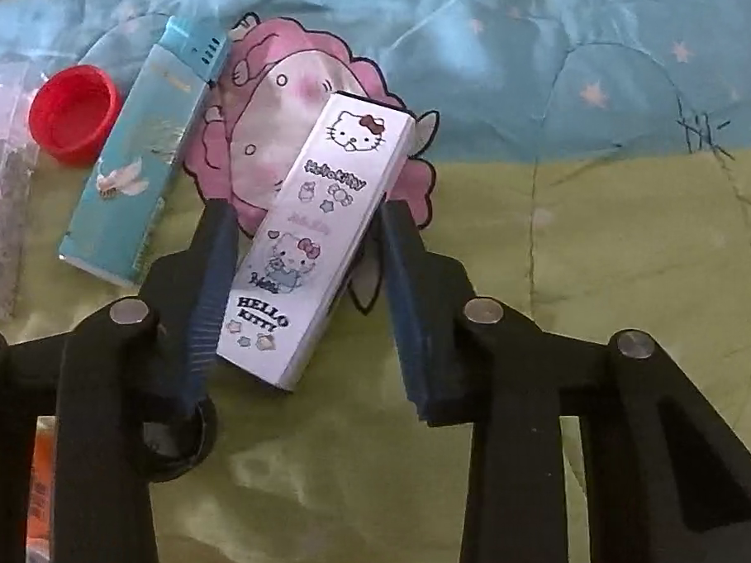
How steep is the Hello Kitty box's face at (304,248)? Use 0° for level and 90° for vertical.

2°.

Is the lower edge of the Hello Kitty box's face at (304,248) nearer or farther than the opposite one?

Nearer.

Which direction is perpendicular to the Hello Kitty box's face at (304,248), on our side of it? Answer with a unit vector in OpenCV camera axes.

x=0.05, y=-0.22, z=-0.97

